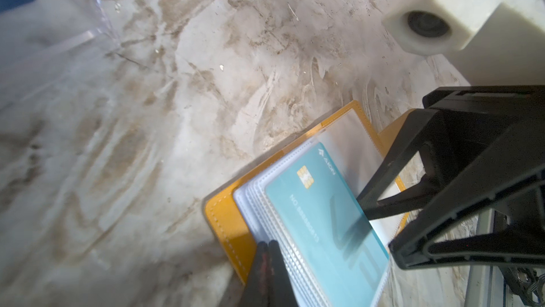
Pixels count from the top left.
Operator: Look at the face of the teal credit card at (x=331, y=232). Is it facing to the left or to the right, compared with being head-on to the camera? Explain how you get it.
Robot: Normal (right, down, forward): x=0.50, y=-0.29, z=-0.81
Result: right
